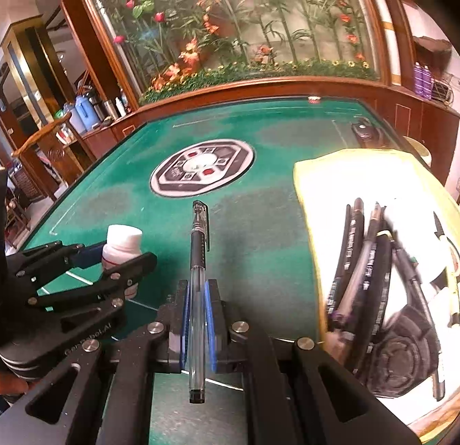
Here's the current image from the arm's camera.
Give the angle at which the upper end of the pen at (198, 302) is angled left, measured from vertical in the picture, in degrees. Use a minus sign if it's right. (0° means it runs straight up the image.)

-1

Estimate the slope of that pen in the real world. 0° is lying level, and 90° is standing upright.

6°.

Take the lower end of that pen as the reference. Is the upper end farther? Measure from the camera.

Yes.

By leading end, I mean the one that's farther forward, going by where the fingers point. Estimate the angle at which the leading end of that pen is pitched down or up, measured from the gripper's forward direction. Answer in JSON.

{"direction": "up", "degrees": 25}

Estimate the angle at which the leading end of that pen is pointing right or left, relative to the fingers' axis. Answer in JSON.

{"direction": "right", "degrees": 1}

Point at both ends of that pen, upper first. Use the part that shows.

(200, 200) and (196, 403)

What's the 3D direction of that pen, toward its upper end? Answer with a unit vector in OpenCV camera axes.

[-0.10, -0.61, 0.78]

